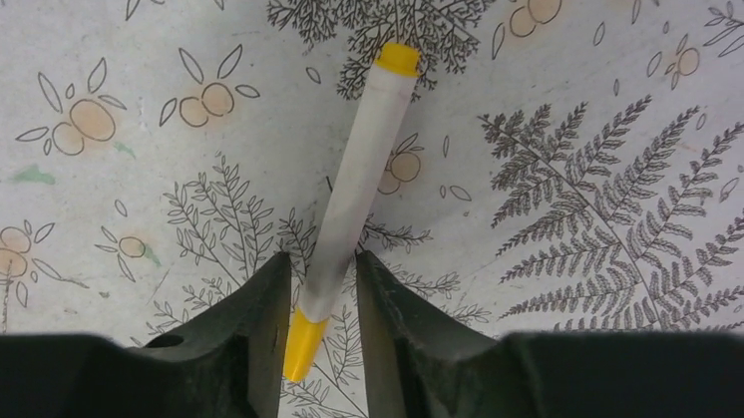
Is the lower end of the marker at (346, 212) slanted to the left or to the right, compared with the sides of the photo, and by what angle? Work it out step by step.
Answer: Ends: lower (289, 380); upper (403, 45)
Result: 19° left
